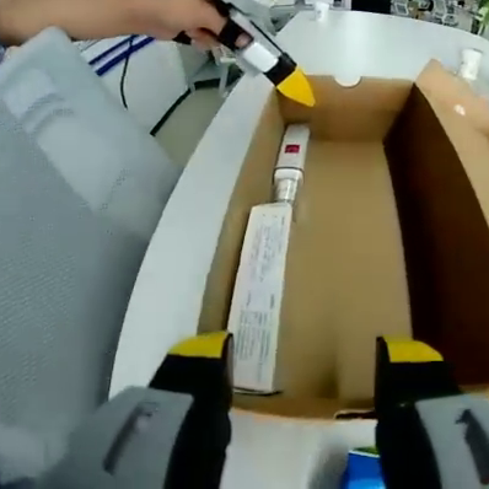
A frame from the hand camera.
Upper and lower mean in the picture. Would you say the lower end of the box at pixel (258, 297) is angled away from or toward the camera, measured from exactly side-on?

Toward

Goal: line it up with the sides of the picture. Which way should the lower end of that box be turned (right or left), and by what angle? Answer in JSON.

{"turn": "right", "degrees": 6}

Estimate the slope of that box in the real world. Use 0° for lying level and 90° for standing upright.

0°

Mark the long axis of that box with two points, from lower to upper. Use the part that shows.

(249, 392) and (271, 201)

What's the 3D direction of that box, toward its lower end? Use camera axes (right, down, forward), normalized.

(-0.16, 0.86, -0.48)

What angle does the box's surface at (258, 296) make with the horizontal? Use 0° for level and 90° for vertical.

1°

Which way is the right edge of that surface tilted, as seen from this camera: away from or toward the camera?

Toward

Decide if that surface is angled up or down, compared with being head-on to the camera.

Up

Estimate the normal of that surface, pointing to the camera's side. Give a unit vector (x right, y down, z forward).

(-0.24, -0.51, -0.83)

